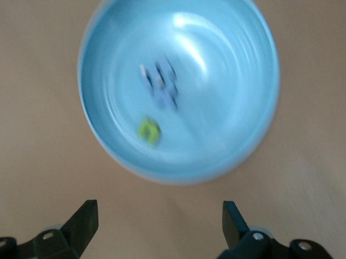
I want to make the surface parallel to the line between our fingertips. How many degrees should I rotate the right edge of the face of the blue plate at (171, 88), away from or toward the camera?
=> Turn it away from the camera by 14 deg
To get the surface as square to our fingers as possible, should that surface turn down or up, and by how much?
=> Turn it up by 6 deg
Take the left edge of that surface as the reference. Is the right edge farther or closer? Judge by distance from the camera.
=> Closer
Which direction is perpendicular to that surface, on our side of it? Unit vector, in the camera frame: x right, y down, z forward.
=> x=-0.25, y=0.18, z=-0.95
